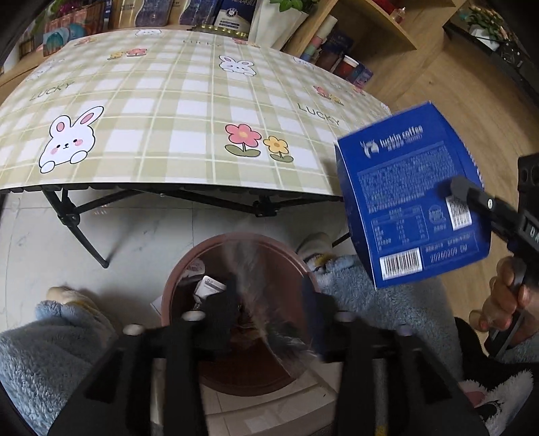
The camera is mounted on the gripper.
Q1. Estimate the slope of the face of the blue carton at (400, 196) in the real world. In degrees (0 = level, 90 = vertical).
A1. 64 degrees

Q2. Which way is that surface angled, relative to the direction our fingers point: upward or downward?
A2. Up

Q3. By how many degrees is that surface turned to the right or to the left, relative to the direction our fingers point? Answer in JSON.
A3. {"direction": "left", "degrees": 38}

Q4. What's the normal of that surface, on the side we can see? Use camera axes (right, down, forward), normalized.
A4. (-0.58, -0.05, -0.81)

